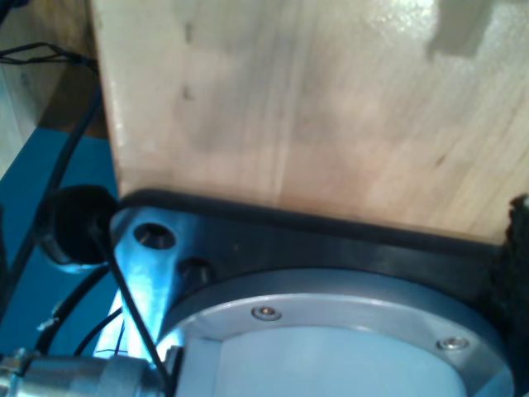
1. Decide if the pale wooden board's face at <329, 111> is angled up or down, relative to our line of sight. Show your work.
Normal (right, down, forward): [-0.10, 0.71, -0.70]
Result: Down.
